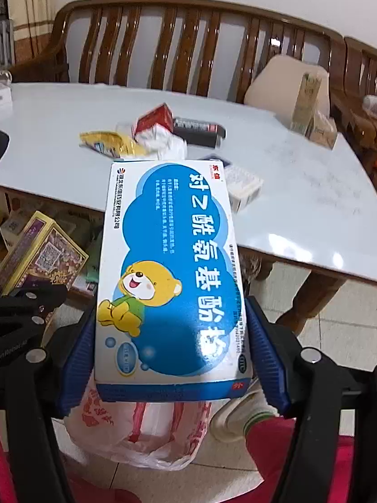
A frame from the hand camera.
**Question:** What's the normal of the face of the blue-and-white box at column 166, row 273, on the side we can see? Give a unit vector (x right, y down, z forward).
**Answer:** [0.07, -0.44, -0.90]

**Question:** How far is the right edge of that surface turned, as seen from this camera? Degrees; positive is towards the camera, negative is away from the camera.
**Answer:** 0

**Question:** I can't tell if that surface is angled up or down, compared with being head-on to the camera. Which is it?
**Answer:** Up

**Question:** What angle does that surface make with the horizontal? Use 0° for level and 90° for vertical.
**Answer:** 16°

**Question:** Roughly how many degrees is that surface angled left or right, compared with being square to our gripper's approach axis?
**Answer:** Right by 2°

